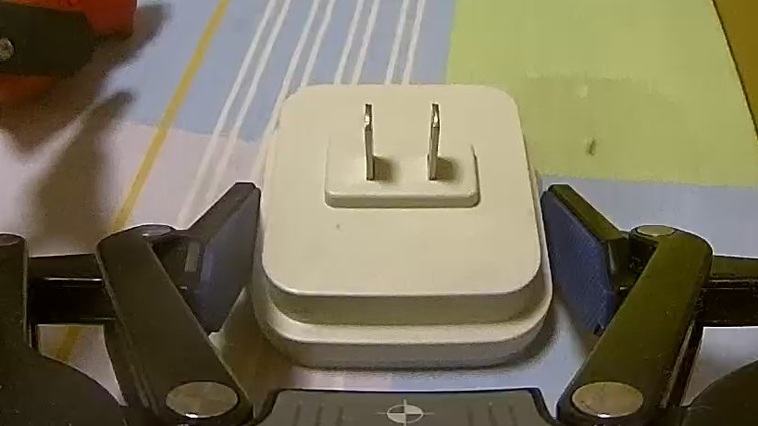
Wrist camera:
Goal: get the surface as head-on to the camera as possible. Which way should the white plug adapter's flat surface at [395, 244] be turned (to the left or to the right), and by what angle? 0°
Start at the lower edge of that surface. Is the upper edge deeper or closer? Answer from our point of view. Deeper
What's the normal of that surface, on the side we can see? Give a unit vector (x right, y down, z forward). (-0.02, -0.53, -0.85)
